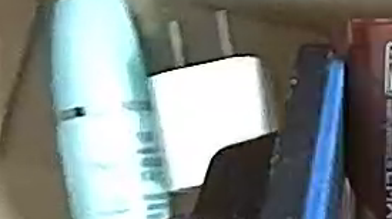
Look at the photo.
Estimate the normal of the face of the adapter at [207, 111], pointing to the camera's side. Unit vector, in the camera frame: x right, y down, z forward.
x=-0.26, y=0.00, z=-0.97
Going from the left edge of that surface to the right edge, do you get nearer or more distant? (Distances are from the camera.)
Nearer
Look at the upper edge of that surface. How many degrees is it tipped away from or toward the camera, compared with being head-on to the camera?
0°
